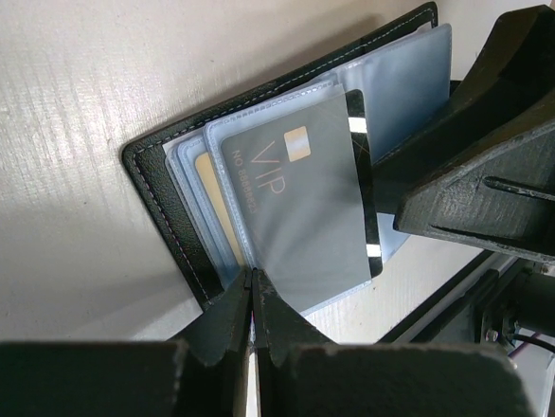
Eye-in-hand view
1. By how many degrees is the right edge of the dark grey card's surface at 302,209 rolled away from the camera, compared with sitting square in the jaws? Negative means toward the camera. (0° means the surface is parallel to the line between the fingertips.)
24
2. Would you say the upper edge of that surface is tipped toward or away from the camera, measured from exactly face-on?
toward
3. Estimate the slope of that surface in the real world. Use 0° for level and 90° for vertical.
16 degrees
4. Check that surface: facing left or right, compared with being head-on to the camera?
right
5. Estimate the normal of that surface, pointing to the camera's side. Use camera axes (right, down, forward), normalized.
(0.47, 0.25, -0.85)
